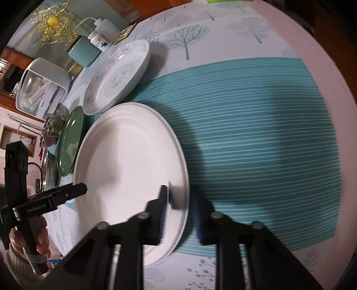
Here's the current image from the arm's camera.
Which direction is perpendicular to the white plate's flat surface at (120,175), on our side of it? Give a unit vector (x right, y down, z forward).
x=-0.41, y=-0.20, z=-0.89
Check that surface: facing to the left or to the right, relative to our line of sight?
left
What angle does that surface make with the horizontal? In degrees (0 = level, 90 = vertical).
2 deg
